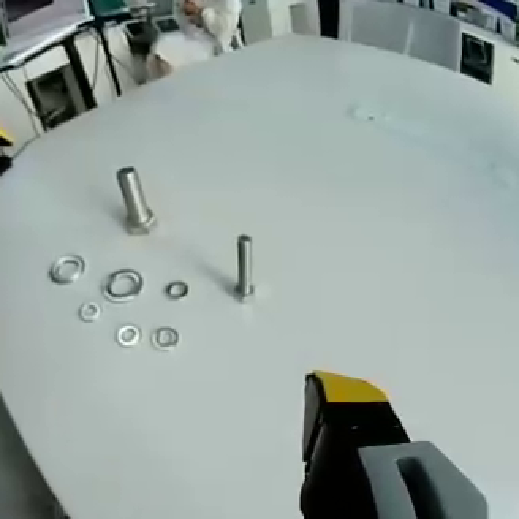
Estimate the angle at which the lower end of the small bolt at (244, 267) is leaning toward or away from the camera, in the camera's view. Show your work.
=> Ends: lower (243, 299); upper (244, 234)
Axis, upper to lower (right, down, forward): (-0.04, 0.69, 0.72)
Result: Away from the camera by 48 degrees.
